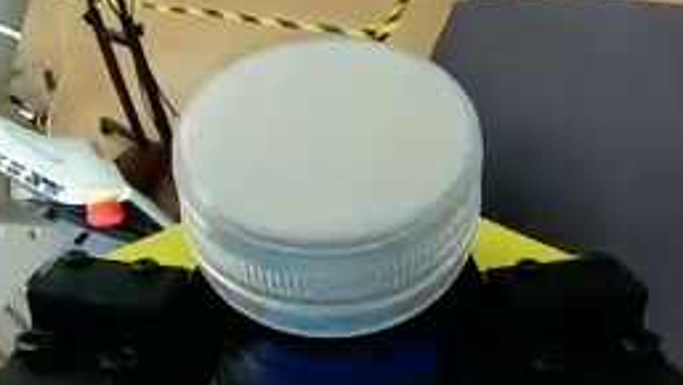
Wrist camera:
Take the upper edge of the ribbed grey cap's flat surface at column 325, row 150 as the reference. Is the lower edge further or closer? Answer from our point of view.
closer

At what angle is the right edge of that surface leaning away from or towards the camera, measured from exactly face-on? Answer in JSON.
{"direction": "towards", "degrees": 3}

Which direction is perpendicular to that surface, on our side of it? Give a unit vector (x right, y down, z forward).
x=-0.02, y=-0.49, z=-0.87

